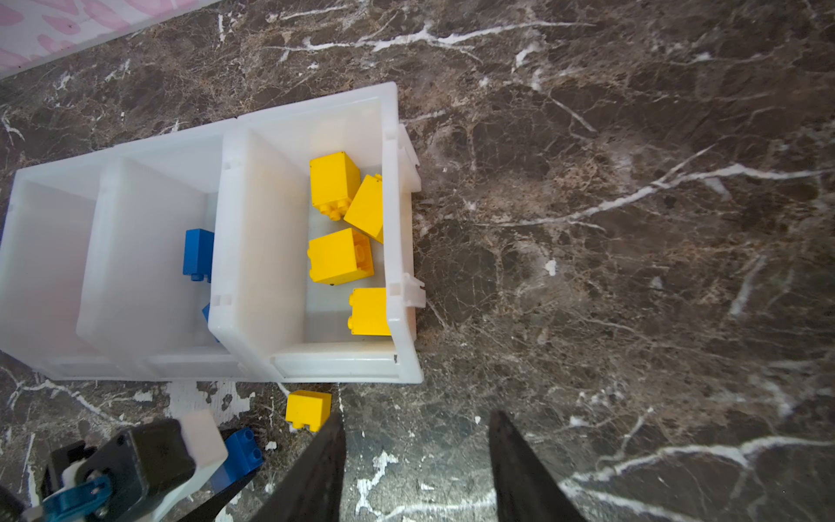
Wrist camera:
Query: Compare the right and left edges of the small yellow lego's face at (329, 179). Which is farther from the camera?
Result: left
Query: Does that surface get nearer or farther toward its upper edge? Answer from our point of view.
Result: farther
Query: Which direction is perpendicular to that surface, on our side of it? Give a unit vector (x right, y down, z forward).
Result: (-0.23, -0.15, -0.96)
